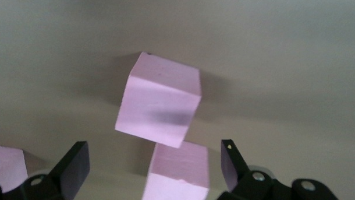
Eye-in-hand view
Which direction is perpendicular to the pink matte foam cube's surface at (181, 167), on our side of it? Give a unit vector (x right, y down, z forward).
x=0.27, y=-0.81, z=-0.53

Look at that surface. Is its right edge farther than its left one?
Yes.

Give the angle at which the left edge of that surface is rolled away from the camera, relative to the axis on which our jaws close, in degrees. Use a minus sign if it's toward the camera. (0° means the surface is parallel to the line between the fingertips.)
-15

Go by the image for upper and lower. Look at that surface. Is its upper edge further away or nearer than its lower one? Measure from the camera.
Further away.

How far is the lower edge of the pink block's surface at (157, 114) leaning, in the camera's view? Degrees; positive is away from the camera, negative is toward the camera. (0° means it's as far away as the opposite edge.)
34

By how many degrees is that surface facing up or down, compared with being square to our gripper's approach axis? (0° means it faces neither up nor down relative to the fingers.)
14° down.

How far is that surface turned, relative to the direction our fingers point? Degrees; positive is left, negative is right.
6

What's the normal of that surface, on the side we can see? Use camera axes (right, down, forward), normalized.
x=-0.06, y=0.50, z=-0.86

